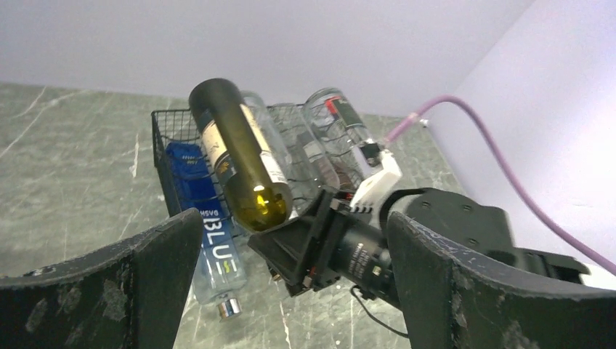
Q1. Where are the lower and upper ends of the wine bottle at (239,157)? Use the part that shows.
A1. (272,228) and (205,81)

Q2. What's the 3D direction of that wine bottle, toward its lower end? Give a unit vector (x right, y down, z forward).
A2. x=0.44, y=0.83, z=-0.34

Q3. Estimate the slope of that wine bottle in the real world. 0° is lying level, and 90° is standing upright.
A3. 4 degrees

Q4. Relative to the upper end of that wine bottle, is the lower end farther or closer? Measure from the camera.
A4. Closer

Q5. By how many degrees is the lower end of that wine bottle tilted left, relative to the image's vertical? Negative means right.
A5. -24

